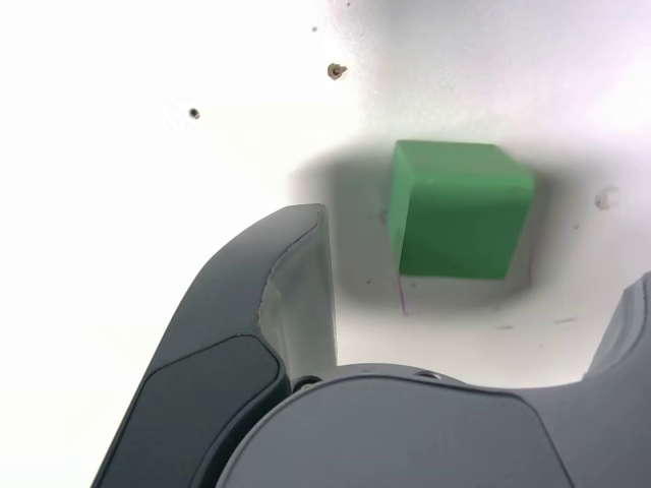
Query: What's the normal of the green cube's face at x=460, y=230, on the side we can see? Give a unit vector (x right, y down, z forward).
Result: x=-0.01, y=0.50, z=-0.87
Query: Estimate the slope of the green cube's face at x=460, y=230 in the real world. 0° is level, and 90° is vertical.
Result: 1 degree
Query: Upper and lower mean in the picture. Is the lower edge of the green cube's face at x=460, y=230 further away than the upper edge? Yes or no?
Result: yes
